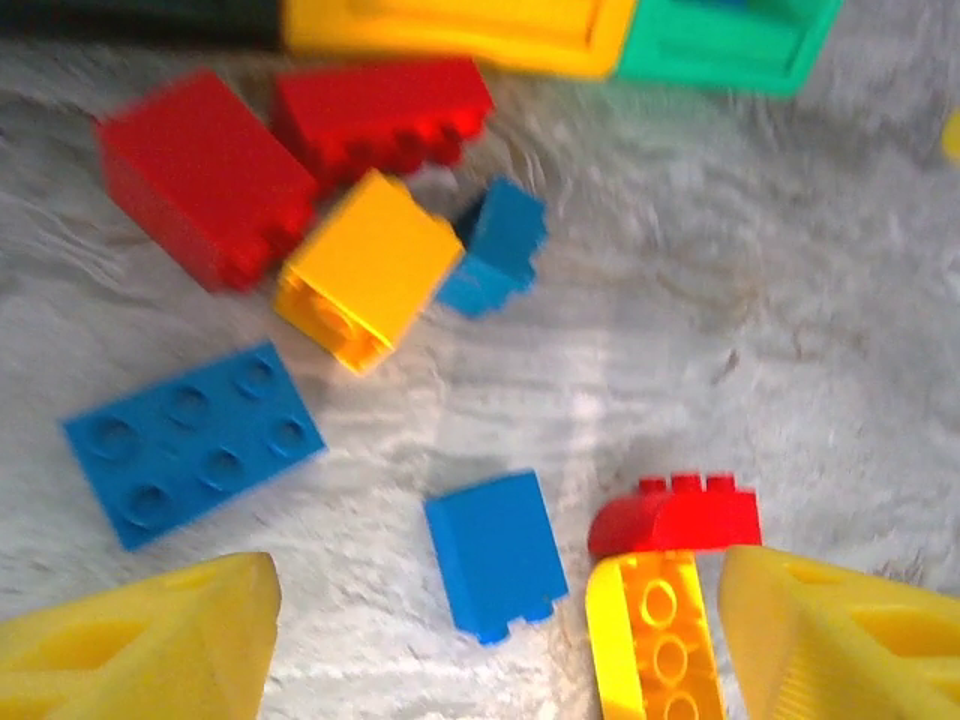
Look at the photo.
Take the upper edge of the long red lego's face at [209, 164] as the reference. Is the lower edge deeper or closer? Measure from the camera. closer
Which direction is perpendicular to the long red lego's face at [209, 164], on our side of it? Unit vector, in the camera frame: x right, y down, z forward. (0.43, -0.24, -0.87)
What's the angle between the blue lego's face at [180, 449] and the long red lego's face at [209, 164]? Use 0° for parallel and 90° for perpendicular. 2 degrees
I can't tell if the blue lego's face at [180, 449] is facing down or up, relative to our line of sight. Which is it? up
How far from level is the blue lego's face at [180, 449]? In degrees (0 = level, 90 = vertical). 2 degrees
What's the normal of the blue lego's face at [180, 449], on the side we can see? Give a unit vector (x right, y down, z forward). (0.41, -0.28, -0.87)
